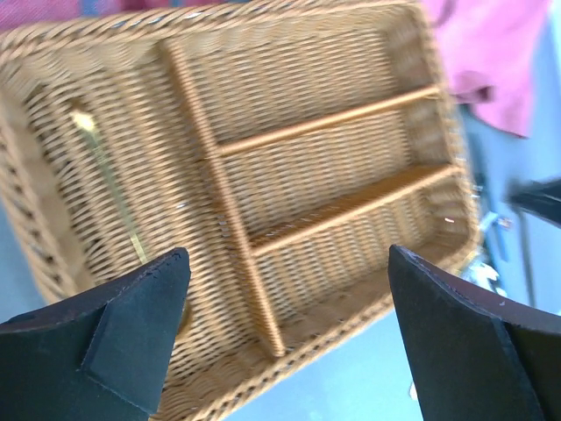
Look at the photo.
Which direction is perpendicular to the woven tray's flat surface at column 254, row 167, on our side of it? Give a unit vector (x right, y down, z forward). (0.44, 0.00, -0.90)
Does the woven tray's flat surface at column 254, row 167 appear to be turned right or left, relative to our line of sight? Right
